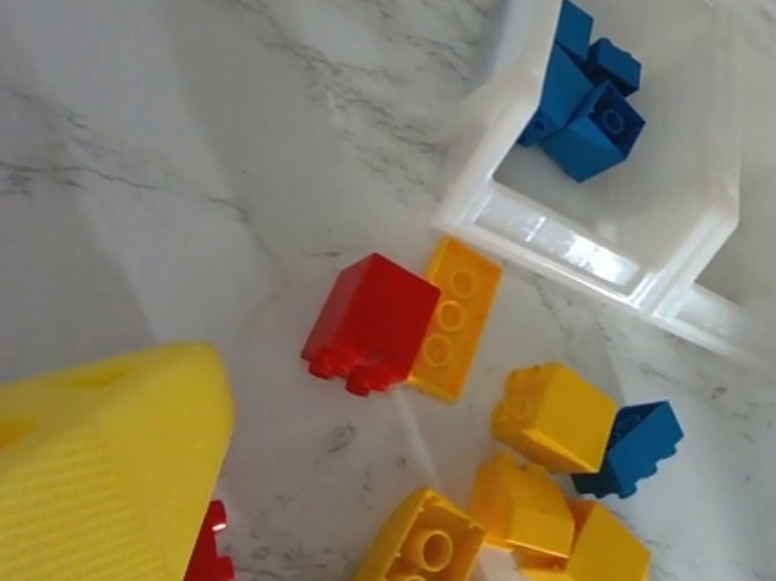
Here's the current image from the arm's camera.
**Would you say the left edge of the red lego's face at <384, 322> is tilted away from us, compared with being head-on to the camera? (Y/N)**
N

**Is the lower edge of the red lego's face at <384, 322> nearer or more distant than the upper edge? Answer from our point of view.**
nearer

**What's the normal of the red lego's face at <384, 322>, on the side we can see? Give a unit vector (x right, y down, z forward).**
(0.43, -0.21, -0.88)

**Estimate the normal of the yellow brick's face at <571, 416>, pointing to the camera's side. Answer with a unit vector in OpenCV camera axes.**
(0.42, -0.18, -0.89)

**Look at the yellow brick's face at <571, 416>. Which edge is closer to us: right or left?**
the left edge

